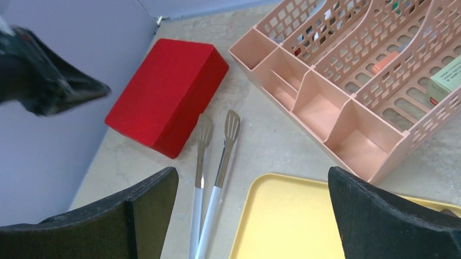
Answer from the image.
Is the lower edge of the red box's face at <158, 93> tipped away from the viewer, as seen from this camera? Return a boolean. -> False
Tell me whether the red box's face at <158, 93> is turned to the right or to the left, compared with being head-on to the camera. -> Left
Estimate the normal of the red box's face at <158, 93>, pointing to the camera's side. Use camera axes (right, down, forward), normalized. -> (-0.48, -0.44, -0.76)
